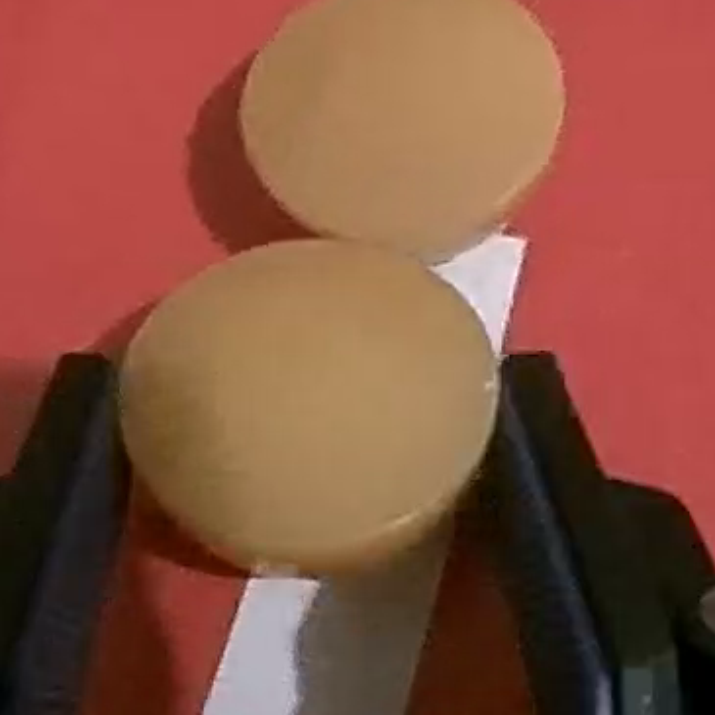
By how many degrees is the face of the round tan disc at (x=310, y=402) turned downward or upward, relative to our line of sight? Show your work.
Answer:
Normal (right, down, forward): (-0.06, -0.50, -0.86)
Result: 28° up
